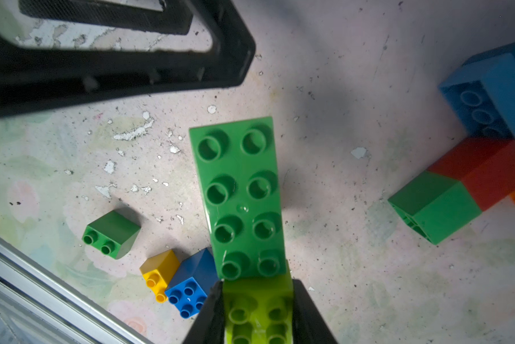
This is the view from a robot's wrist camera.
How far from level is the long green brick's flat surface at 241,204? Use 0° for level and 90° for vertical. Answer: 4 degrees
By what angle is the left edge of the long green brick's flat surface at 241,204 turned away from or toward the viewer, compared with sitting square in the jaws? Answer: 1 degree toward
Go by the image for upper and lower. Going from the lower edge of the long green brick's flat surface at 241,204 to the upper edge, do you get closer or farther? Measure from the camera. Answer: Closer
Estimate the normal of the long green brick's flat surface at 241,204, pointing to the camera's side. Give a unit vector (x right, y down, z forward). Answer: (0.03, 0.26, -0.96)
